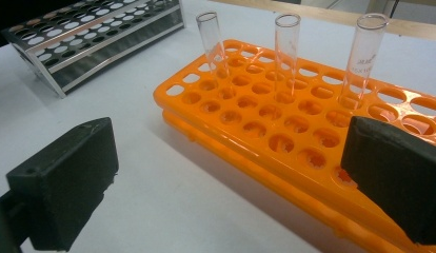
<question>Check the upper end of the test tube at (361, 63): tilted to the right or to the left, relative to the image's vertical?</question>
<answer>To the right</answer>
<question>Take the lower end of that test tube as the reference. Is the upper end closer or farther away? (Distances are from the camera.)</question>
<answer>Closer</answer>
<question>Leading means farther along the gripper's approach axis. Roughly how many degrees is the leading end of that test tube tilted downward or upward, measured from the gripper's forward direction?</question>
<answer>55 deg downward</answer>
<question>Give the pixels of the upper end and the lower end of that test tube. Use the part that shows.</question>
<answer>(376, 13) and (347, 108)</answer>
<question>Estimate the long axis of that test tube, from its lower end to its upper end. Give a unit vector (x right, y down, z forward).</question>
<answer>[-0.24, -0.58, -0.78]</answer>
